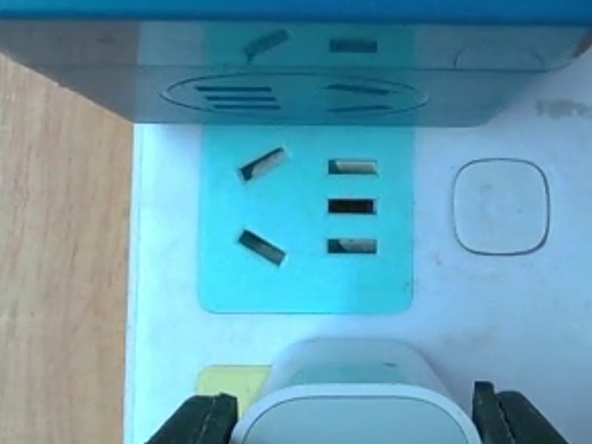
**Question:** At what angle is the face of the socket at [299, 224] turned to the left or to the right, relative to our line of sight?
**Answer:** 3 deg to the left

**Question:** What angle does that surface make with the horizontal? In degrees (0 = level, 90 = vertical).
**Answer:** 0 deg

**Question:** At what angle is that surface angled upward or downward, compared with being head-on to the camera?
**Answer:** 1 deg upward

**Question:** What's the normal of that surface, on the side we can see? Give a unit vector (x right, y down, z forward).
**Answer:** x=-0.06, y=-0.02, z=-1.00

